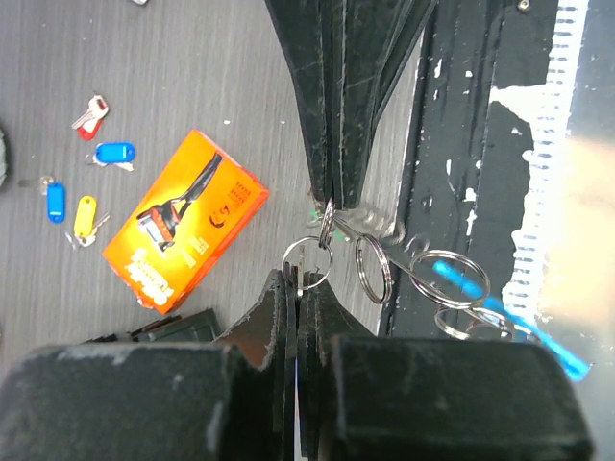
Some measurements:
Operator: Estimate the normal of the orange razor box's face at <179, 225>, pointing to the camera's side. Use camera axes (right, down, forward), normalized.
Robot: (-0.22, 0.03, -0.98)
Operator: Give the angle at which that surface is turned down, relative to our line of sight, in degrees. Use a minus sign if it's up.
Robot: 1
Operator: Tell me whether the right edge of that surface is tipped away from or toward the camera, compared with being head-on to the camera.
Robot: Toward the camera.
